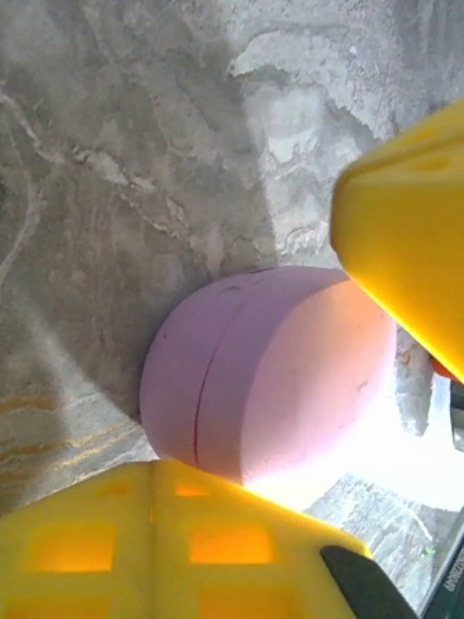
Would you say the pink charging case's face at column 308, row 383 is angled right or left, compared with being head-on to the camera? right
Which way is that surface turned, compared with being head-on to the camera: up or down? down
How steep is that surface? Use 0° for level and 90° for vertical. 11 degrees
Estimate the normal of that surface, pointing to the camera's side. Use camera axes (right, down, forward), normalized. (0.71, 0.13, -0.69)
